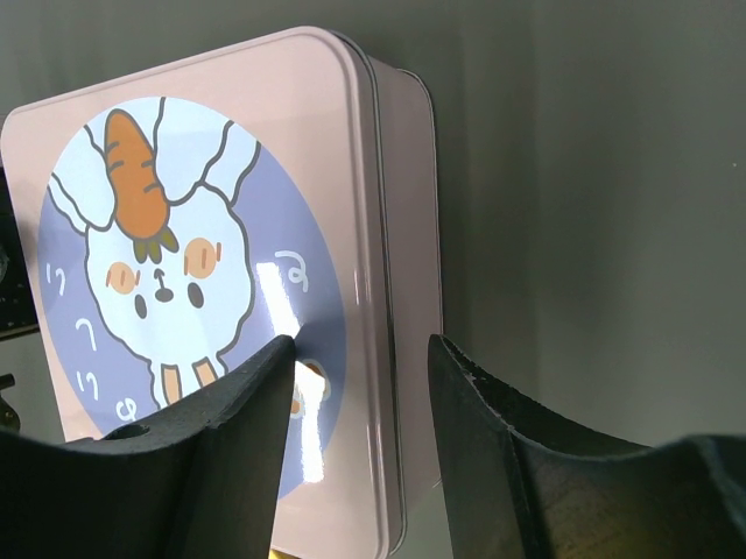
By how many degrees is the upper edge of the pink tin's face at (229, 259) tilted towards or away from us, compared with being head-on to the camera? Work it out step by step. Normal (right, down, forward): (-0.46, 0.15, -0.88)
Result: towards by 9 degrees
